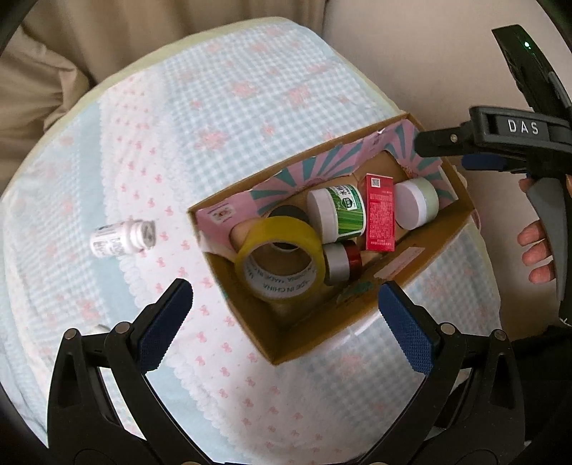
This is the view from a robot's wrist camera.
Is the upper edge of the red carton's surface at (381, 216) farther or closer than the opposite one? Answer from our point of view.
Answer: Farther
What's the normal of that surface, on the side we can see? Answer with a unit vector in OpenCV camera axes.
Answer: x=0.00, y=-0.16, z=-0.99
